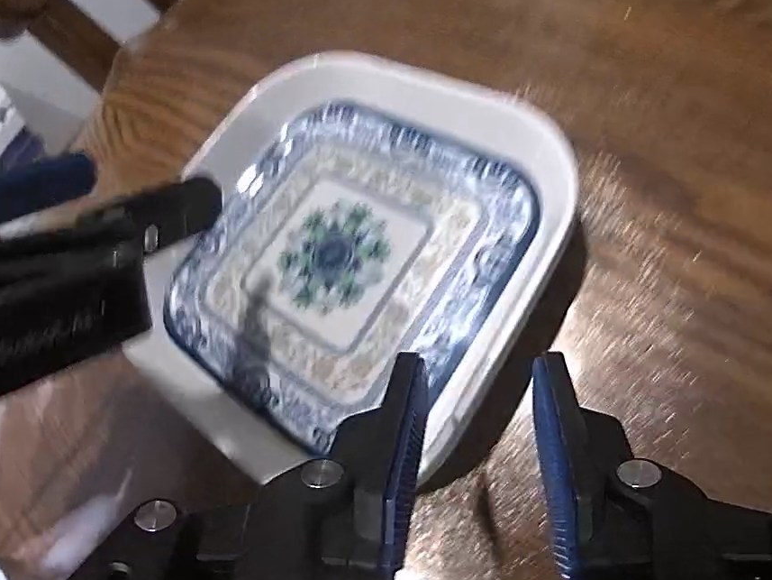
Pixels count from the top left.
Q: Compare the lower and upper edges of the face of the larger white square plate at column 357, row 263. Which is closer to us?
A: the lower edge
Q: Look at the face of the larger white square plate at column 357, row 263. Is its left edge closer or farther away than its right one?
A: farther away
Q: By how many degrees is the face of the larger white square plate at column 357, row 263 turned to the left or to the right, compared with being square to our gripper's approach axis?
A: 13° to the left
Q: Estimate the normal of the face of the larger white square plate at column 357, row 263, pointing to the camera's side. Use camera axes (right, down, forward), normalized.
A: [-0.31, -0.39, -0.87]
